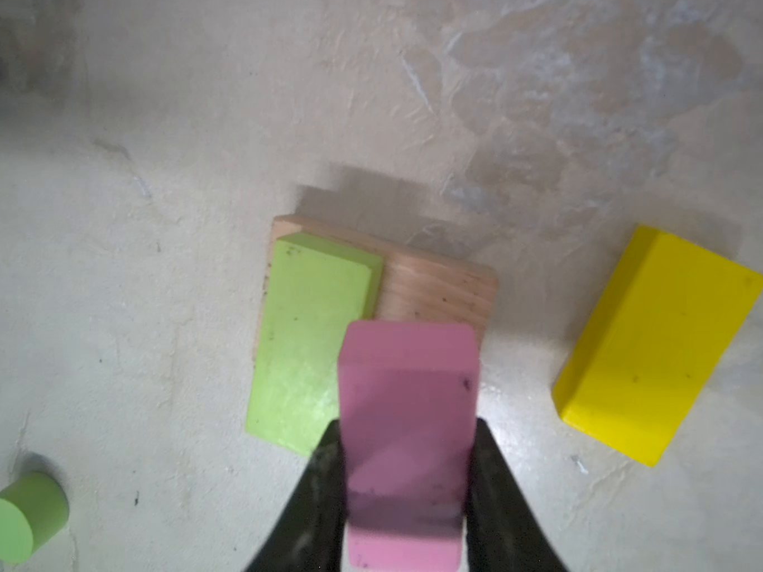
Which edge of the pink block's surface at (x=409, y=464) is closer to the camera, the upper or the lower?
The upper edge
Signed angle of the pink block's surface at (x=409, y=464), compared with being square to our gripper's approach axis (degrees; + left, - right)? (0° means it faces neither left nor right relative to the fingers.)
3
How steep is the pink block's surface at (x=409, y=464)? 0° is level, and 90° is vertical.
11 degrees
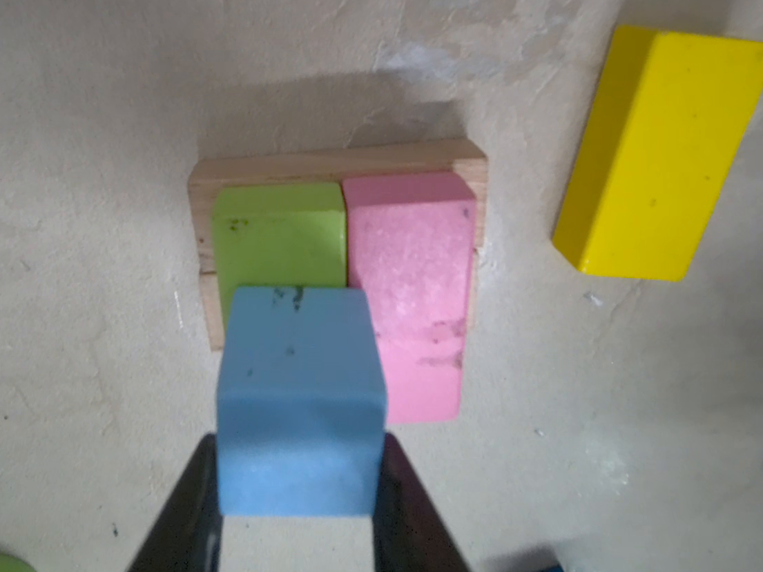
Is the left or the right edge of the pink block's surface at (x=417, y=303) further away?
The right edge
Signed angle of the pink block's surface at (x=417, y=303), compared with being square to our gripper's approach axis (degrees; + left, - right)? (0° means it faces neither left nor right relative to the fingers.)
-1
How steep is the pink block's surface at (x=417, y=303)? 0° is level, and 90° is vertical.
1 degree
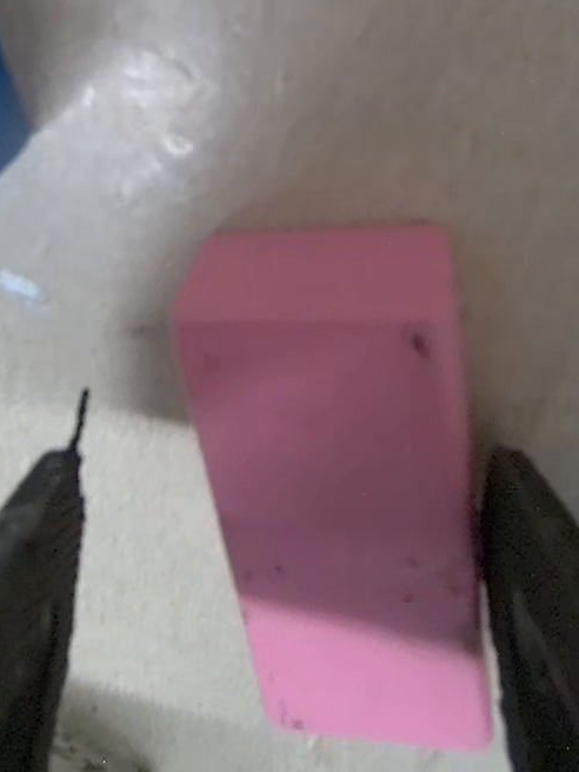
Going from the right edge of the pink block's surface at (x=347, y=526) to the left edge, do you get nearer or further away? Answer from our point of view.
Further away
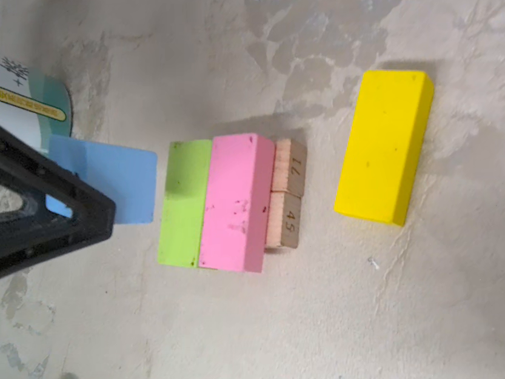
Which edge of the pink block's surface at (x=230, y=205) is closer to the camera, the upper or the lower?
The lower edge
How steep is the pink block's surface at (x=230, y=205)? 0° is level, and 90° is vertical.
0 degrees
